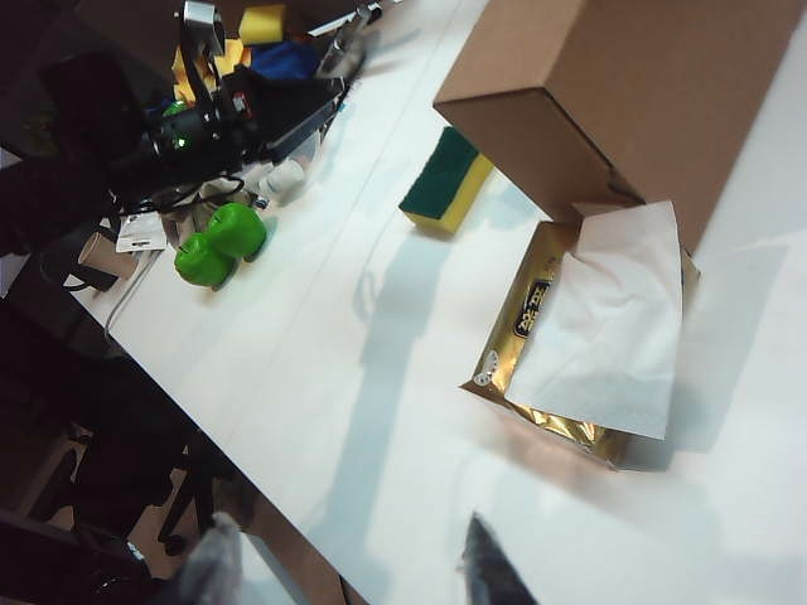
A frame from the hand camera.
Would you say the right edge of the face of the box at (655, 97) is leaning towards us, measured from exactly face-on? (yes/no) No.
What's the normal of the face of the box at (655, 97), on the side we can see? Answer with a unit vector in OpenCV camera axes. x=0.56, y=0.19, z=-0.81
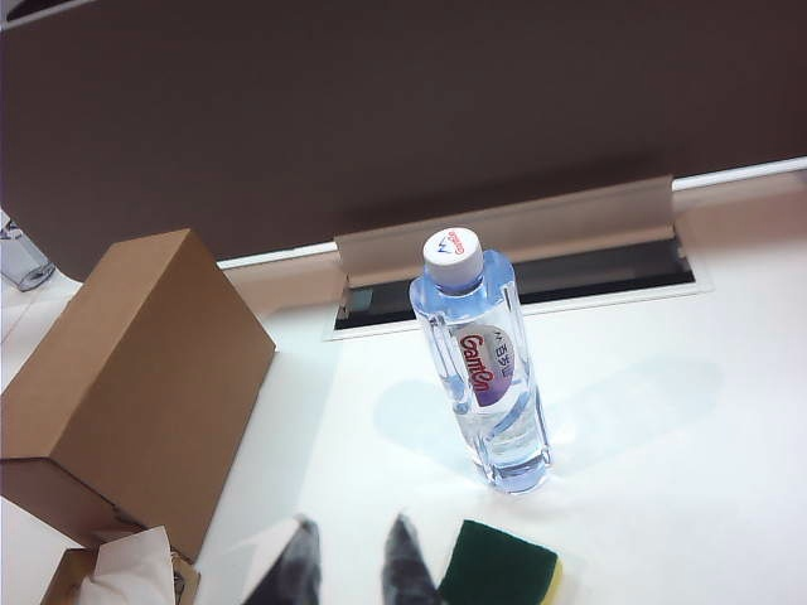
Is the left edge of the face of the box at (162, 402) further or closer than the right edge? Closer.
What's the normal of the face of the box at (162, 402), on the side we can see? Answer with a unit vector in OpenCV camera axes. x=0.94, y=-0.12, z=-0.31
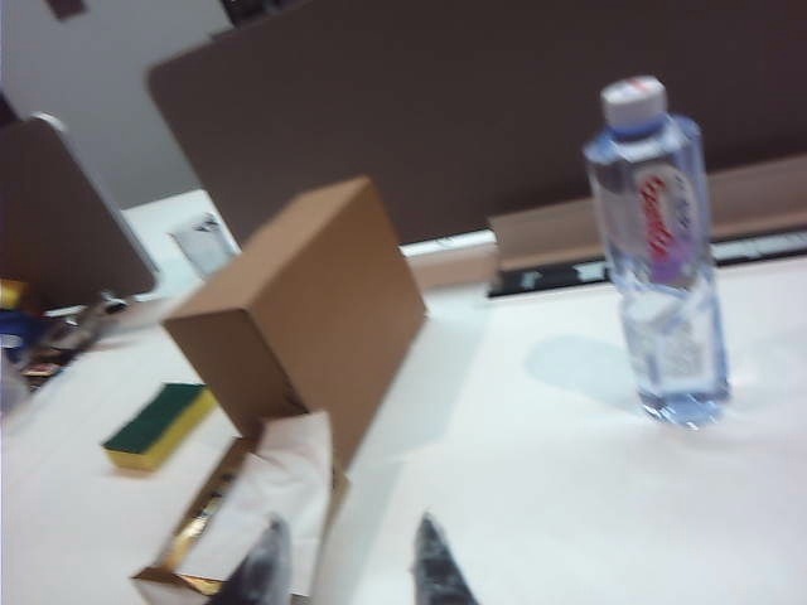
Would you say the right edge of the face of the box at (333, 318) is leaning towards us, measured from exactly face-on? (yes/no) No.
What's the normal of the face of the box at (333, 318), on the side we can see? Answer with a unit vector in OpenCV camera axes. x=0.87, y=-0.12, z=-0.49
